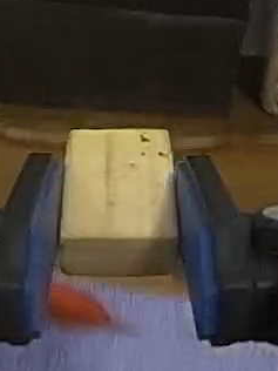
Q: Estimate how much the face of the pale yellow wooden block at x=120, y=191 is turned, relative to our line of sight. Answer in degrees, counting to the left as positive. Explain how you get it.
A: Normal (right, down, forward): x=0.00, y=-0.63, z=-0.78
Result: 1
